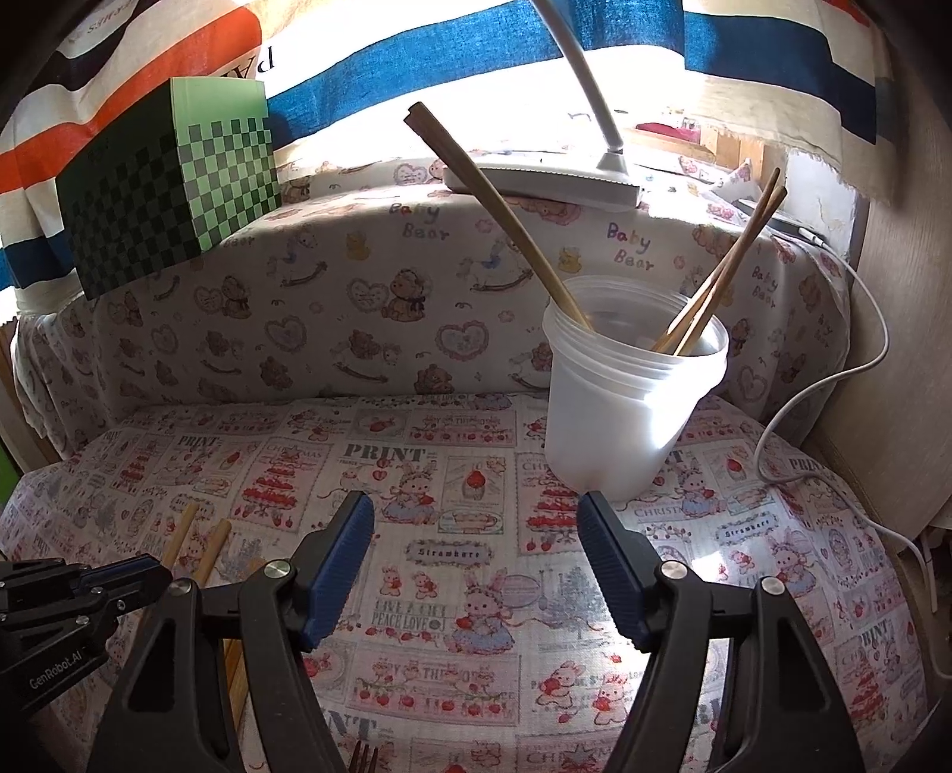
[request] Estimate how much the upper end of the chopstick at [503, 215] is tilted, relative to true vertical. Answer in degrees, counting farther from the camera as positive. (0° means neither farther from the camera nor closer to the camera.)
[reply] 2
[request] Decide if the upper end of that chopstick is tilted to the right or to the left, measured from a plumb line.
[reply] to the left
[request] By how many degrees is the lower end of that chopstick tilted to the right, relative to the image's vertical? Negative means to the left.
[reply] 38
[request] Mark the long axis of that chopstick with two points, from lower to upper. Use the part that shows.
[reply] [586, 333] and [409, 107]
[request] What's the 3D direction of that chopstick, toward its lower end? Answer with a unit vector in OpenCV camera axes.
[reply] [0.61, 0.68, 0.41]
